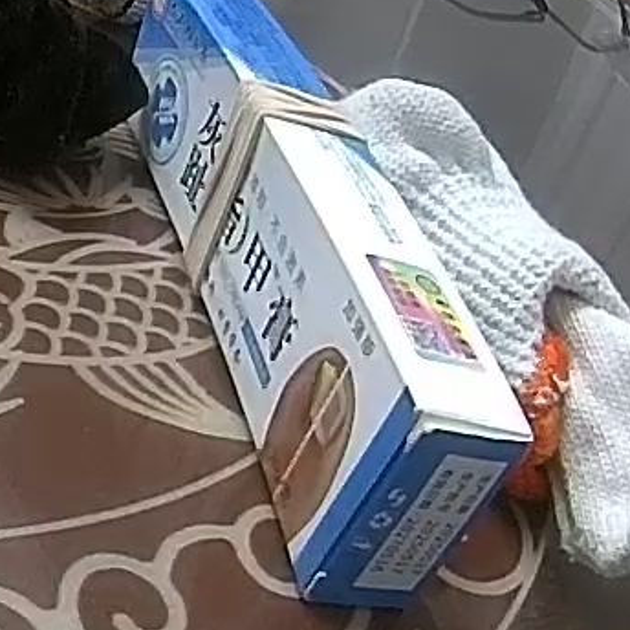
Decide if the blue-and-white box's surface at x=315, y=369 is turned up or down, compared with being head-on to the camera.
up
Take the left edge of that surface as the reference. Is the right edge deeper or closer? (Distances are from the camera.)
closer
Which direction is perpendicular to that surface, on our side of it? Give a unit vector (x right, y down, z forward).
[-0.86, -0.14, -0.49]
